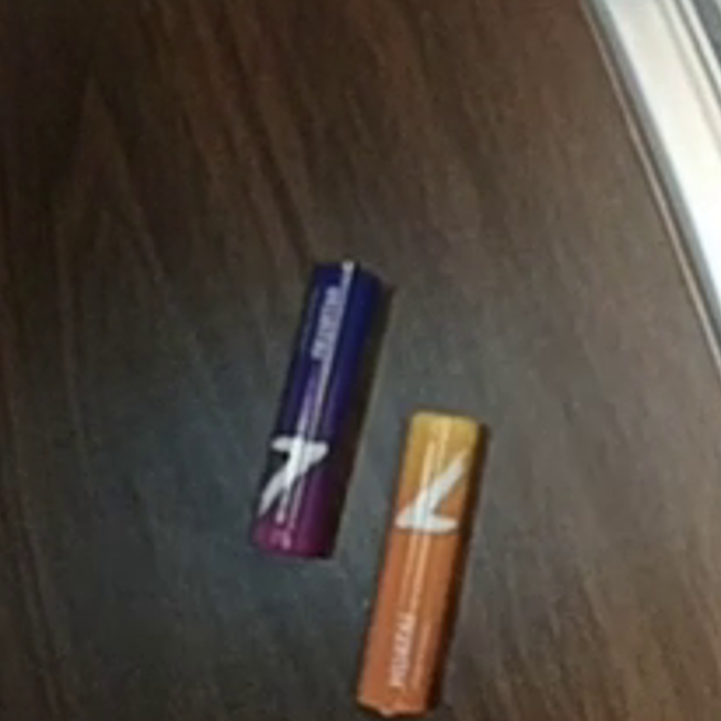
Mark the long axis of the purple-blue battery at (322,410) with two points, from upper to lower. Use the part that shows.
(356,264) and (288,555)
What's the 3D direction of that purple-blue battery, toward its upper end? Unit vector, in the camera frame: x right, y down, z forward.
x=0.22, y=-0.97, z=0.10
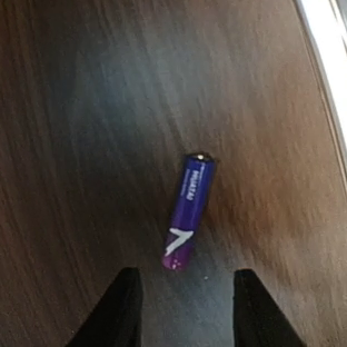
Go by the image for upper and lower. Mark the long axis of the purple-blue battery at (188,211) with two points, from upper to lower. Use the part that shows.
(204,154) and (171,269)
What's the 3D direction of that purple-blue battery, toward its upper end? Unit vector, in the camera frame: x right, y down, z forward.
x=0.25, y=-0.94, z=-0.23
